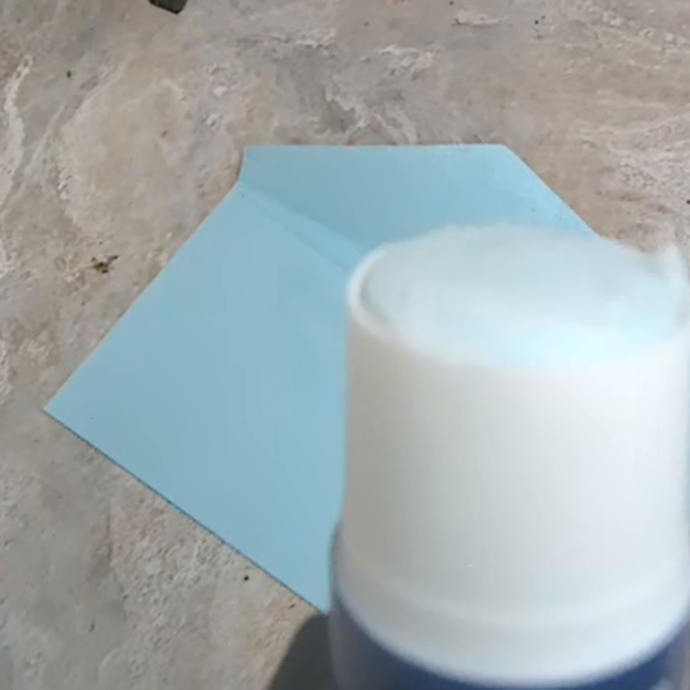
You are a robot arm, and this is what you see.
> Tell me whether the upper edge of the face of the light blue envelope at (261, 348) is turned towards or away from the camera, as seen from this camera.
Away from the camera.
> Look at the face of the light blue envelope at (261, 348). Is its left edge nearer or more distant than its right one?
More distant.
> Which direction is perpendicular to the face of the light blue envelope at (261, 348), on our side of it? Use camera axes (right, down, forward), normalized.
[-0.20, -0.49, -0.85]
